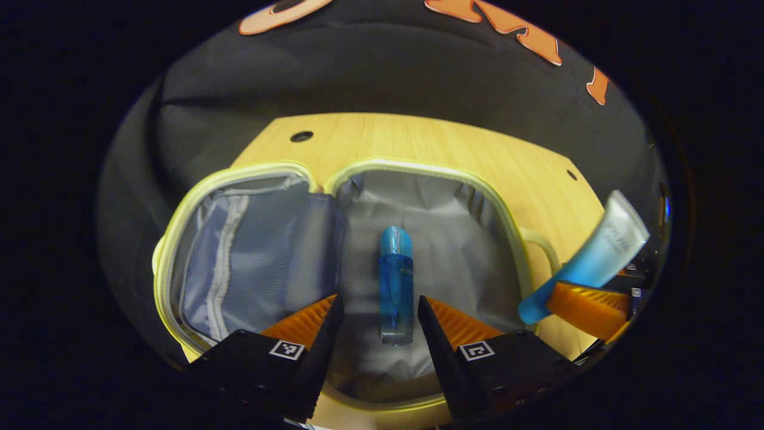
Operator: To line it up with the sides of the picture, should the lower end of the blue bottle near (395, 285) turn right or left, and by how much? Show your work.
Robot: Ends: lower (396, 345); upper (393, 226)
Result: turn it left by 1 degree
